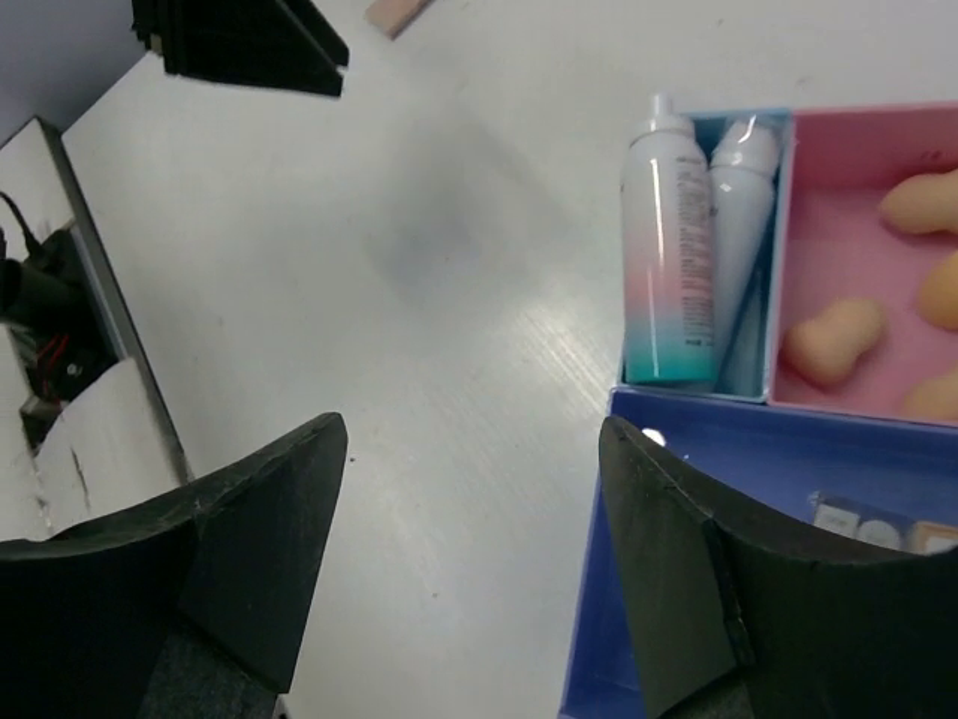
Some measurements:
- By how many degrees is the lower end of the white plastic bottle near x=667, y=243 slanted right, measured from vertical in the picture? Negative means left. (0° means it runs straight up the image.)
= 4
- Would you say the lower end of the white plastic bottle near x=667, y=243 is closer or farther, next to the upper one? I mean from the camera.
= closer
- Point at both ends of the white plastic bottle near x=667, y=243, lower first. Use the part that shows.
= x=676, y=382 and x=656, y=95
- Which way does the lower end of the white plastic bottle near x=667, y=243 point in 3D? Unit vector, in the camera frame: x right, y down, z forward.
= [0.02, 0.99, -0.12]
